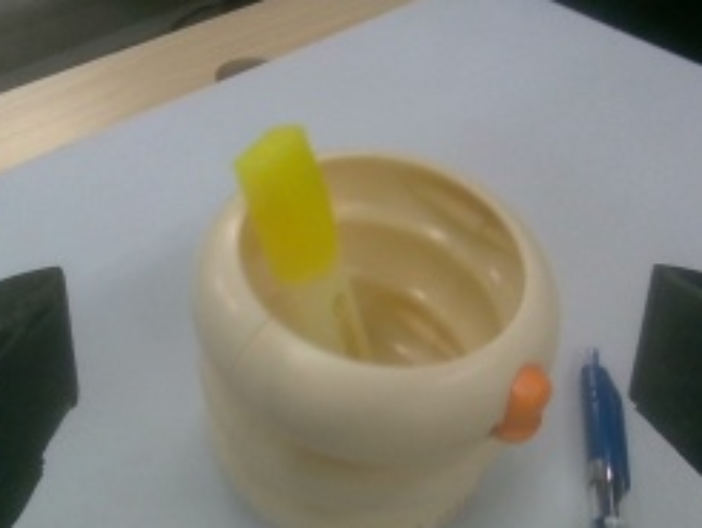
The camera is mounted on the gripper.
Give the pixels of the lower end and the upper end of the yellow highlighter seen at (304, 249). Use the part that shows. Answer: (344, 367) and (264, 131)
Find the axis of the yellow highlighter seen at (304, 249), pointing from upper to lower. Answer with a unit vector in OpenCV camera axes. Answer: (0.24, 0.81, 0.54)
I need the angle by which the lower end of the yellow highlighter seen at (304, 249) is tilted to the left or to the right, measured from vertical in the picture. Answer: Right by 19°
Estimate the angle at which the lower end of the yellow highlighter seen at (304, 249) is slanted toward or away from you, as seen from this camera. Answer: Away by 31°
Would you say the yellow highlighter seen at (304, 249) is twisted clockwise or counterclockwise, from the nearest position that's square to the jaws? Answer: CCW
